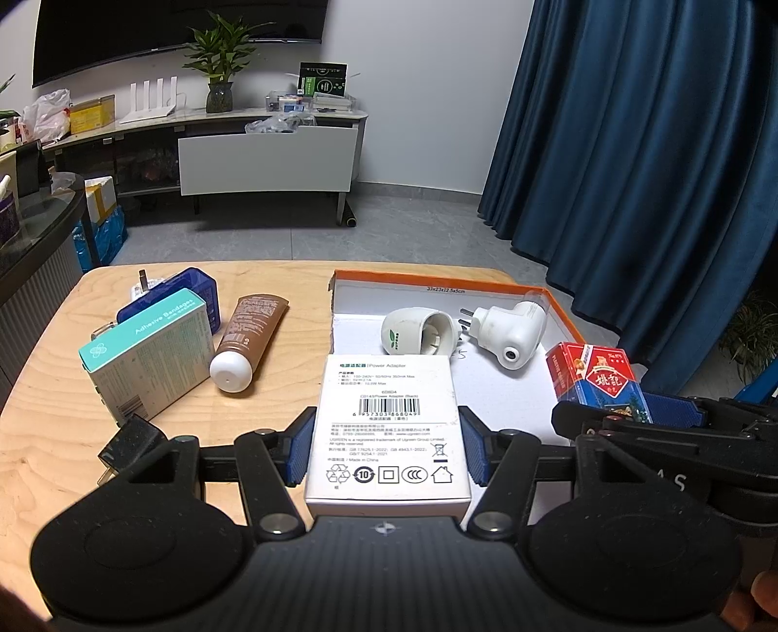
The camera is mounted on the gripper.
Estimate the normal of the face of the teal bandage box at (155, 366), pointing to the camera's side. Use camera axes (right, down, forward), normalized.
[0.82, 0.42, -0.38]

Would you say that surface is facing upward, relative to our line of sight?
No.

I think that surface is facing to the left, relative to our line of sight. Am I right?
No.

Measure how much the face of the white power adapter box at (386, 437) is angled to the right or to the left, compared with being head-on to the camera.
1° left.

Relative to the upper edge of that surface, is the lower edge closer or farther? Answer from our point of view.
Closer.

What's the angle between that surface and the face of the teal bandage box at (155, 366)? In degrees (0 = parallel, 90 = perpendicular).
82°.

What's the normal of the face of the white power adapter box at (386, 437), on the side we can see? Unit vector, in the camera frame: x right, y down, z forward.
[-0.01, -0.82, -0.57]

